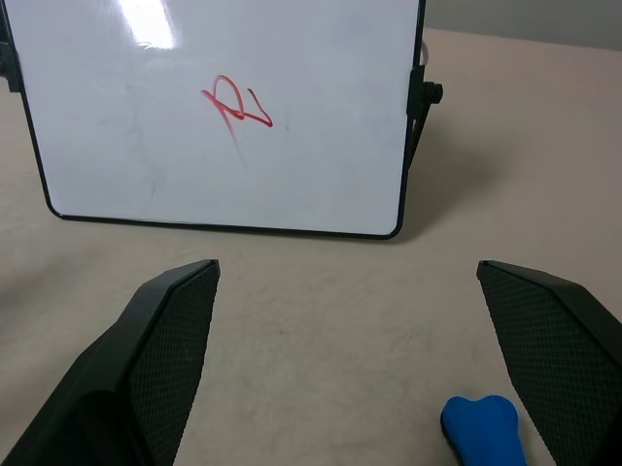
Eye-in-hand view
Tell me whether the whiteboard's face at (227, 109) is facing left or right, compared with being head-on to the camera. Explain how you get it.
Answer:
Normal (right, down, forward): [-0.10, 0.34, -0.93]
Result: left
